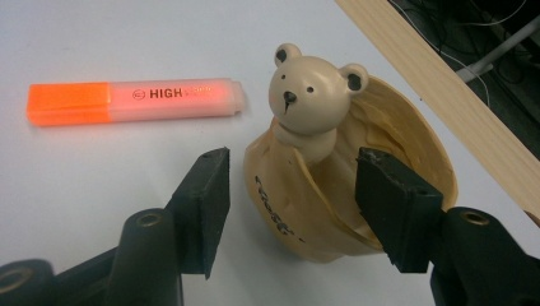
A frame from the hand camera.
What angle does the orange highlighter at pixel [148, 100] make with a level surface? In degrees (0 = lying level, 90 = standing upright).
0 degrees

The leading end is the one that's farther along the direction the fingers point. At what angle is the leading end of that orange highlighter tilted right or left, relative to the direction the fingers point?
right by 72 degrees

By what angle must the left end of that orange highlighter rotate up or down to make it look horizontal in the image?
turn it up by 3 degrees

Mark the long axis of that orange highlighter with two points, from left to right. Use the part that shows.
[25, 107] and [243, 95]

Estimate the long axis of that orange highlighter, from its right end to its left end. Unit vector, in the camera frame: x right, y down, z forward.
x=-0.95, y=0.11, z=-0.29

